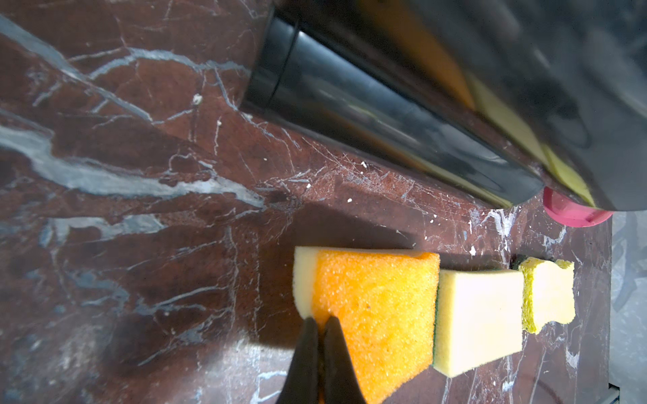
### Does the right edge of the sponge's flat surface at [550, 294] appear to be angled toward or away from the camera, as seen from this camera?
Away from the camera.

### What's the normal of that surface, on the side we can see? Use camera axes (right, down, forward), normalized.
[0.45, -0.02, -0.89]

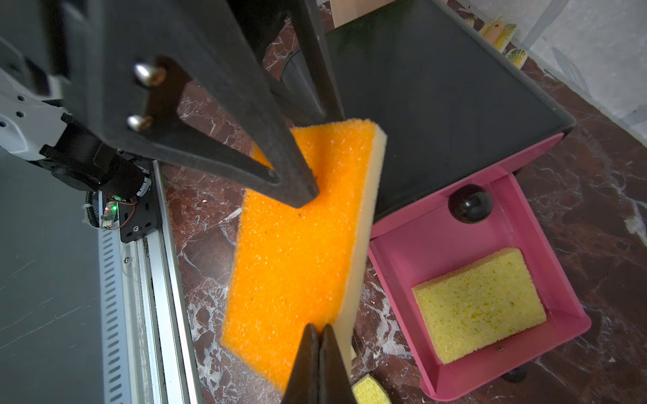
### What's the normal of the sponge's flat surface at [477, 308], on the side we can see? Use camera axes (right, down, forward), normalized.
[0.02, -0.08, -1.00]

